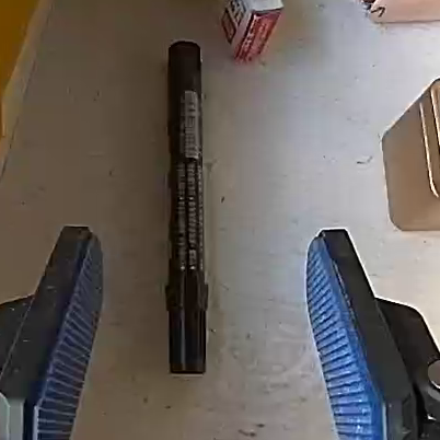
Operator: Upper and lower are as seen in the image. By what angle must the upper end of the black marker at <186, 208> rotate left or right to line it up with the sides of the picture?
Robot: turn it 1 degree right
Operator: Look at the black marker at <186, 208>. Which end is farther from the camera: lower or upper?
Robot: upper
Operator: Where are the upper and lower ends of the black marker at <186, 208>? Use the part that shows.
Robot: <184, 42> and <188, 373>
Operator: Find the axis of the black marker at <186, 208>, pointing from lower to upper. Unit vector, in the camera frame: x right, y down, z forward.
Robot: x=-0.03, y=-0.97, z=0.24
